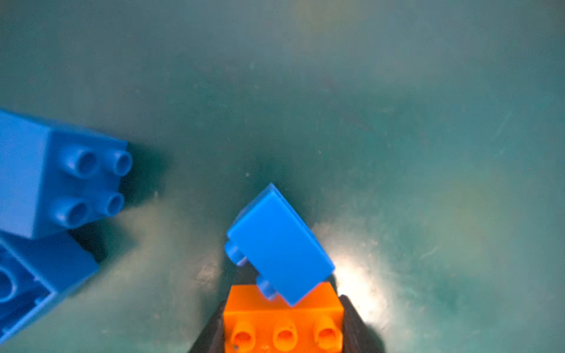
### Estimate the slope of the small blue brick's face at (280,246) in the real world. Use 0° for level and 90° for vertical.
2°

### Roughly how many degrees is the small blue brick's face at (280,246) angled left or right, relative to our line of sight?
right by 4°

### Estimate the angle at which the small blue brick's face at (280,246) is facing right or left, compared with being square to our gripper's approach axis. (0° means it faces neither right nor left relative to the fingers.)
right by 2°

